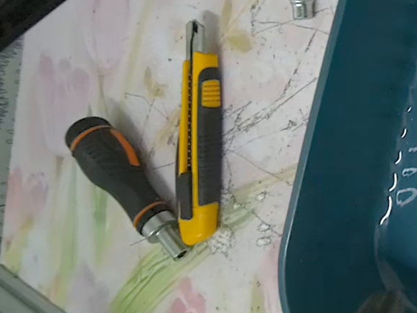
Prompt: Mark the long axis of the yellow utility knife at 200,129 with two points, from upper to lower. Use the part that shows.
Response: 204,20 and 196,244

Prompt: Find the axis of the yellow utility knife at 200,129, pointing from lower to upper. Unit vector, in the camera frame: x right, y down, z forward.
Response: (-0.02, -0.99, -0.11)

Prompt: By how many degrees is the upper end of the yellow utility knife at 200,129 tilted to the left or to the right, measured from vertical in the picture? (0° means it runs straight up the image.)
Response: Right by 2°.

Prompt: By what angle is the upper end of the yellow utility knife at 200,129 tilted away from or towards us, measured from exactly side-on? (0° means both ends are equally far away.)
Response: Towards by 4°.

